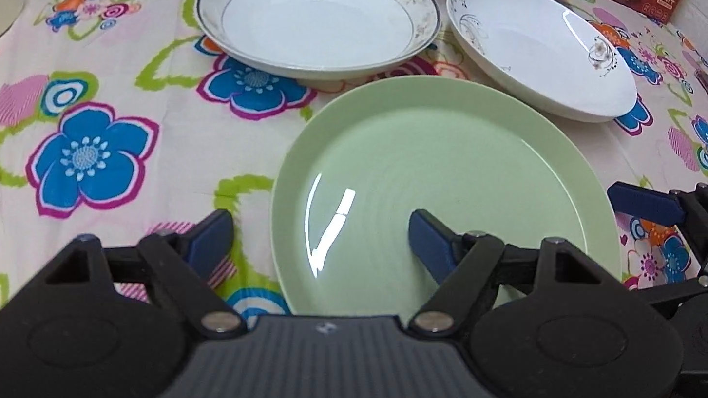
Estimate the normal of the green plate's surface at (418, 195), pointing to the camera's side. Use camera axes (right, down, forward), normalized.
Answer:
x=0.15, y=-0.49, z=-0.86
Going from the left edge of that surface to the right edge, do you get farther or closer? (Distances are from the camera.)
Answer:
farther
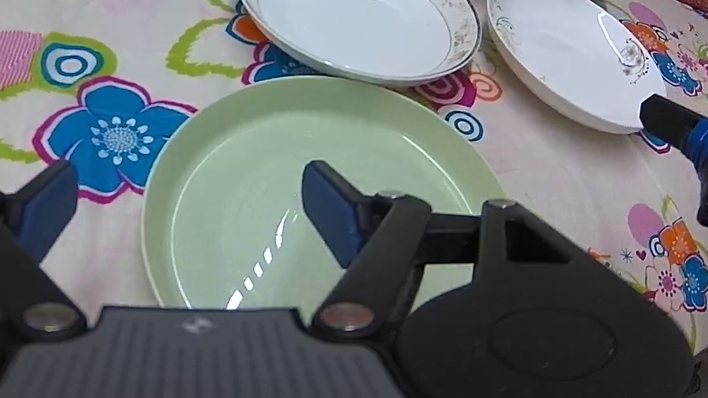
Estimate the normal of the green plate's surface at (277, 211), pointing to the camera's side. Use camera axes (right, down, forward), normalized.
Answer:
x=0.28, y=-0.54, z=-0.79
